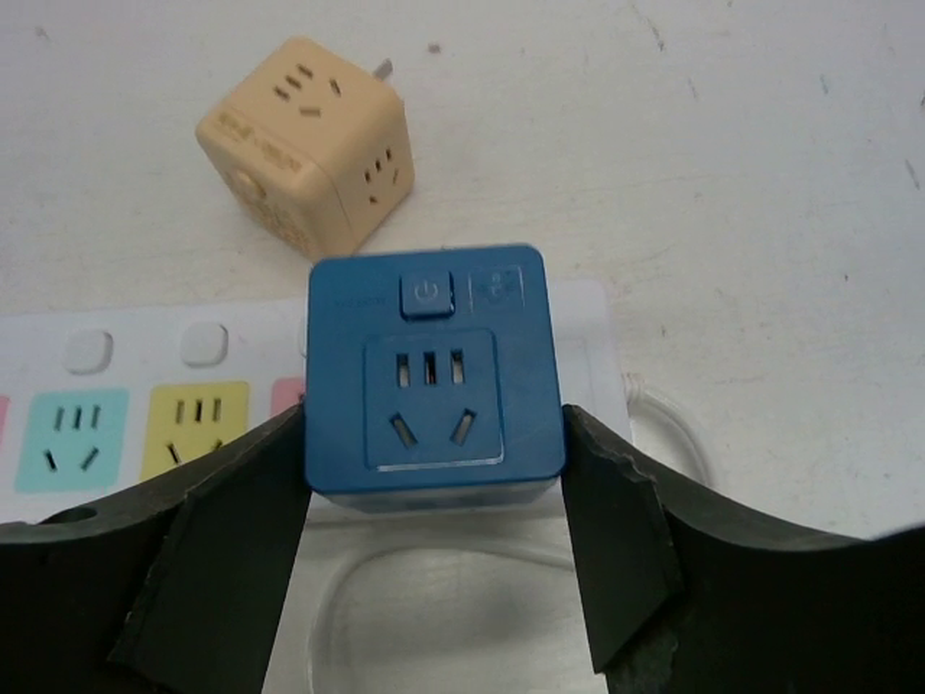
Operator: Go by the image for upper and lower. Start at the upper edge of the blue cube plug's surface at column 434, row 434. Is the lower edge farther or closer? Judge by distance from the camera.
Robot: Closer.
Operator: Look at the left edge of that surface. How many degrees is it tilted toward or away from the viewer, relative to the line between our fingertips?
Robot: Away from the viewer by 2 deg.
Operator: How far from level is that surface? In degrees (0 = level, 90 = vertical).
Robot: 1 deg.
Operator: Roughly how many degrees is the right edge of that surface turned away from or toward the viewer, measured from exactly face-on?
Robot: Toward the viewer by 4 deg.
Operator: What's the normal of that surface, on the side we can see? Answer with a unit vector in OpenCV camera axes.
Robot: x=-0.03, y=-0.33, z=-0.94
